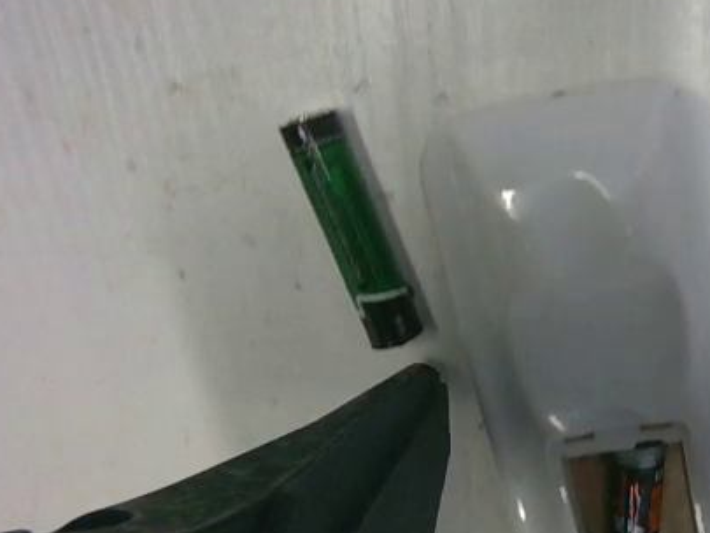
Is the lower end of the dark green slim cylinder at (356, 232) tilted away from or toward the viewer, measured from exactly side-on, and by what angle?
7 degrees away from the viewer
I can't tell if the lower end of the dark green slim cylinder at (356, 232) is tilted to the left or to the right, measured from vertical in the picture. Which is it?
To the right
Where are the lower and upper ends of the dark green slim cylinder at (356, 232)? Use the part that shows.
(402, 343) and (307, 115)
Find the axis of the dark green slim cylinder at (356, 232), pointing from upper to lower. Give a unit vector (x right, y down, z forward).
[0.37, 0.92, 0.15]
